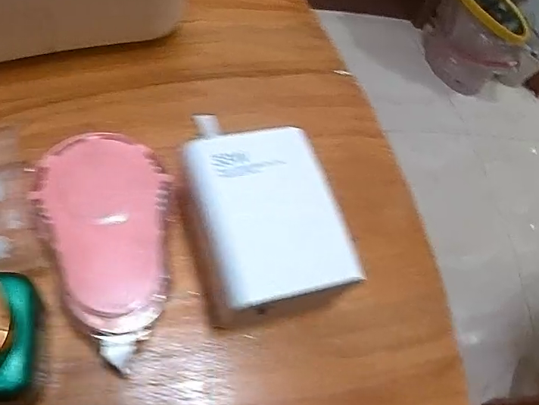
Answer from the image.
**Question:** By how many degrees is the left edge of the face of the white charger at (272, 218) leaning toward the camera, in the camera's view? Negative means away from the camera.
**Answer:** 17

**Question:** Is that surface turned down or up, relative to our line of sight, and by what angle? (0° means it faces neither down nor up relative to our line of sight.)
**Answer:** up by 27°

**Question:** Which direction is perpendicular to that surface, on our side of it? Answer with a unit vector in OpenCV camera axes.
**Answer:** x=0.26, y=-0.47, z=-0.85

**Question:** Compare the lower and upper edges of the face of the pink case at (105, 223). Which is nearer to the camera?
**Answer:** the lower edge

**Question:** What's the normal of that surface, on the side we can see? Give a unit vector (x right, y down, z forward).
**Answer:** x=0.27, y=-0.46, z=-0.85

